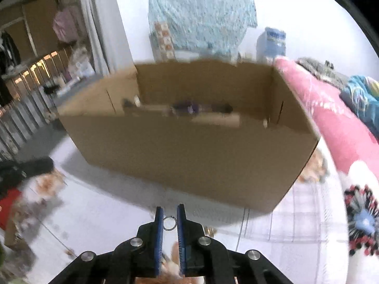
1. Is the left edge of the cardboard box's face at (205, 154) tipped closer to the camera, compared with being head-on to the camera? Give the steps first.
Normal (right, down, forward): [-0.32, 0.67, -0.67]
Result: No
